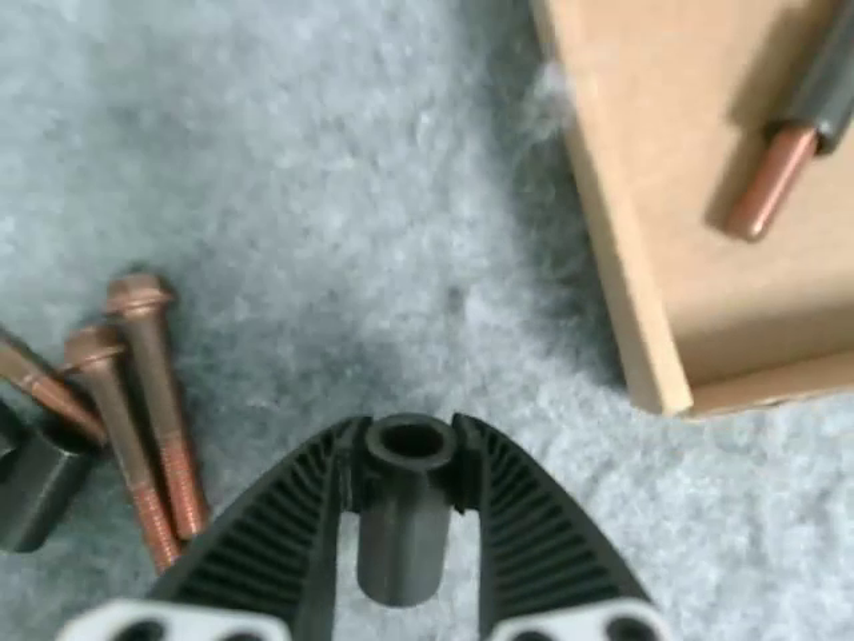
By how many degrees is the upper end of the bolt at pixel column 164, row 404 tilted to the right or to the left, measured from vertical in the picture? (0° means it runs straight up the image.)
14 degrees to the left
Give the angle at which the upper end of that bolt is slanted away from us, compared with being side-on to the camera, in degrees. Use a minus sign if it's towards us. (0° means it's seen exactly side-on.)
-2
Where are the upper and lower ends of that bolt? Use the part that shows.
column 131, row 274 and column 196, row 536
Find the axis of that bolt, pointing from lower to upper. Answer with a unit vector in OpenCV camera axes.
x=-0.24, y=-0.97, z=0.00
